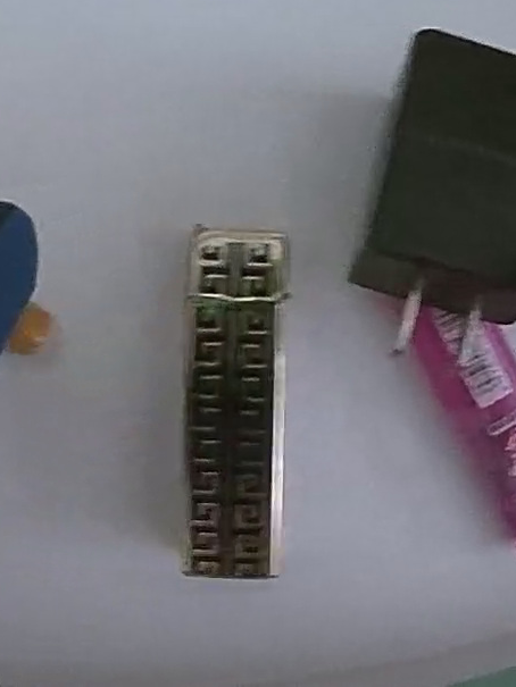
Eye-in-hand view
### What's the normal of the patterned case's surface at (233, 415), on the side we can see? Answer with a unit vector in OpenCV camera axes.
(-0.05, 0.05, -1.00)

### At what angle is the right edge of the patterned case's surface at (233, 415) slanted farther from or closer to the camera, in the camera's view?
closer to the camera by 5°

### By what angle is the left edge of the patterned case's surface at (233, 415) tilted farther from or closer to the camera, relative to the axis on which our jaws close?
0°

